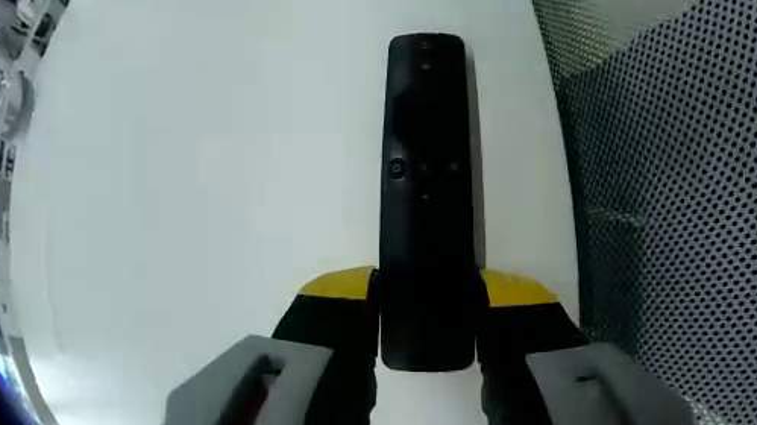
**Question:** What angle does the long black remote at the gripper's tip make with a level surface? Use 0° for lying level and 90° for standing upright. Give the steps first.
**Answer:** Ends: upper (428, 34); lower (429, 371)
Axis, lower to upper (right, down, forward): [0.03, -1.00, 0.05]
Up: [-0.27, -0.08, -0.96]
Result: 1 degree.

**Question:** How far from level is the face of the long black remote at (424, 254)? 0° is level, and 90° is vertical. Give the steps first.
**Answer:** Normal (right, down, forward): [-0.20, -0.07, -0.98]
Up: [-0.27, -0.08, -0.96]
Result: 4 degrees.

